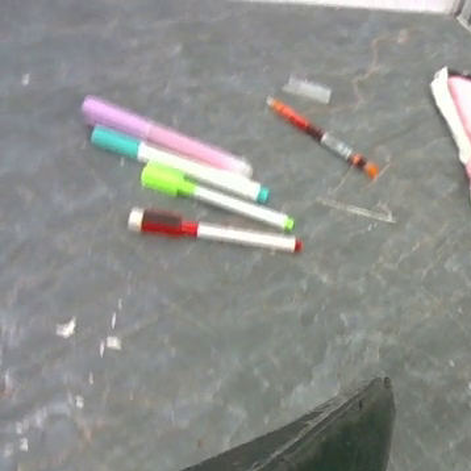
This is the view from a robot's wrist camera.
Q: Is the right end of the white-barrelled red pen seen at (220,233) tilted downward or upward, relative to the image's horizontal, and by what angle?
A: 9° down.
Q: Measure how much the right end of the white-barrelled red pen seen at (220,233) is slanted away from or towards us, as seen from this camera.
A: 0°.
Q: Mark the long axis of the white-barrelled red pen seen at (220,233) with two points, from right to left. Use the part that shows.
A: (301,245) and (128,219)
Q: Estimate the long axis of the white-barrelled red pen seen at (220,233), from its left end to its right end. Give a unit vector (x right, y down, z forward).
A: (0.99, 0.14, 0.03)
